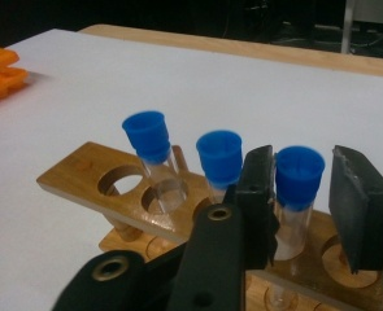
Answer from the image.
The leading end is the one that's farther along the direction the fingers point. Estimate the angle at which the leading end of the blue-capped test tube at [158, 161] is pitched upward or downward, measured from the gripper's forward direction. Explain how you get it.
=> Ends: lower [176, 209]; upper [140, 112]
Axis, upper to lower (right, down, forward): x=0.19, y=0.76, z=0.62
Fingers: x=0.26, y=-0.31, z=0.91
Result: down by 68°
